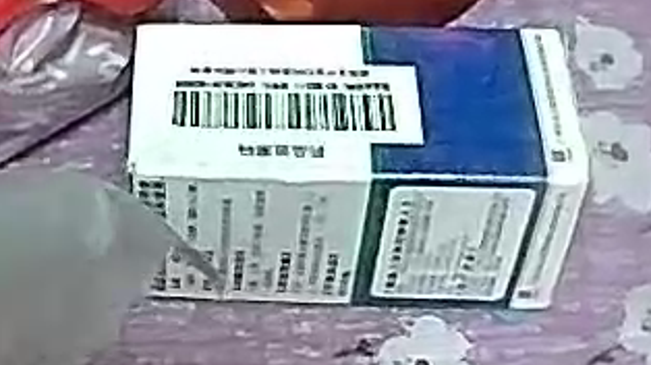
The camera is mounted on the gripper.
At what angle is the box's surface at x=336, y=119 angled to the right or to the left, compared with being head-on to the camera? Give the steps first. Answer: Normal (right, down, forward): x=0.08, y=-0.62, z=-0.78
Result: right by 6°
